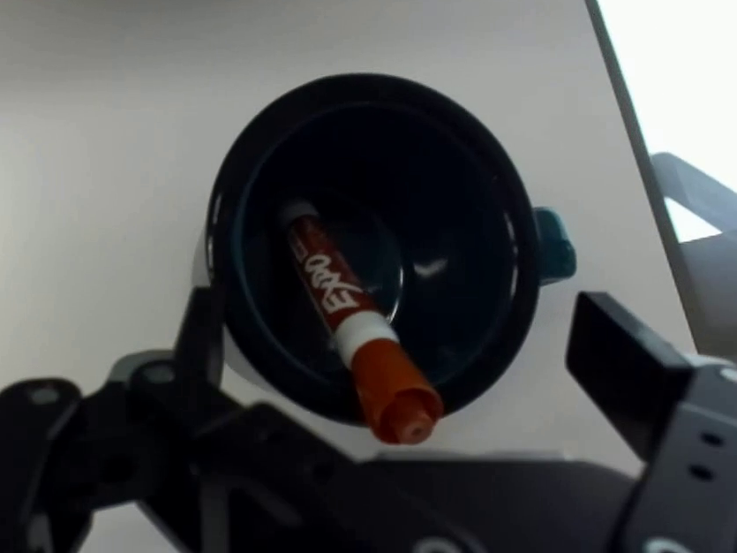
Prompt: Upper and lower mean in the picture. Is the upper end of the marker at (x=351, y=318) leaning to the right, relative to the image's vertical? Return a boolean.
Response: false

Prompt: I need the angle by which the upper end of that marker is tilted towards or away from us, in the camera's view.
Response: away by 51 degrees

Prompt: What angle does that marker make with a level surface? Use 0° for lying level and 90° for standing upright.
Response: 49 degrees

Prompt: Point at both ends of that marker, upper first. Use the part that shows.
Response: (x=286, y=203) and (x=422, y=441)

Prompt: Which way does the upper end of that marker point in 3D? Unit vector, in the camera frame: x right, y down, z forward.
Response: x=-0.35, y=-0.53, z=0.77

